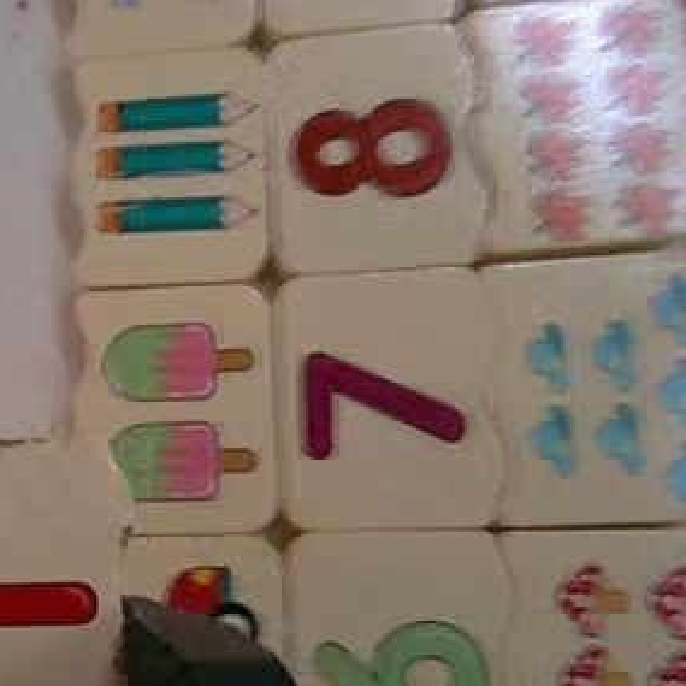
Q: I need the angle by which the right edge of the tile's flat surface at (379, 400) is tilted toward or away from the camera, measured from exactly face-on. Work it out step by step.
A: Normal (right, down, forward): x=0.23, y=-0.31, z=-0.92
Result: Away by 16°.
